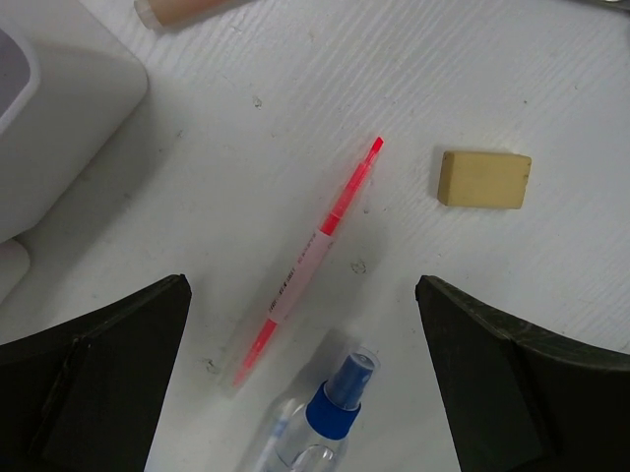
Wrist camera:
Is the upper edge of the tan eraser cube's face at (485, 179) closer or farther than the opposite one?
closer
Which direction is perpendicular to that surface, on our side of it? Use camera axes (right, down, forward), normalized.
x=0.00, y=0.32, z=-0.95
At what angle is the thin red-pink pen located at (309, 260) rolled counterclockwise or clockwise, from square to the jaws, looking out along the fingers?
CW by 34°
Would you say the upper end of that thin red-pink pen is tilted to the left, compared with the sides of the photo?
no
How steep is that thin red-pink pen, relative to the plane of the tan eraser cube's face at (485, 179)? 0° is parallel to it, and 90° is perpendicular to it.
1°
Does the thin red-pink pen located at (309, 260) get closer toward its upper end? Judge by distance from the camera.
yes
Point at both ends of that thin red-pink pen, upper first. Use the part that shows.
(381, 138) and (234, 387)
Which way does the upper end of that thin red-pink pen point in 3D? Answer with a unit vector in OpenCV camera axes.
x=0.49, y=-0.84, z=-0.26
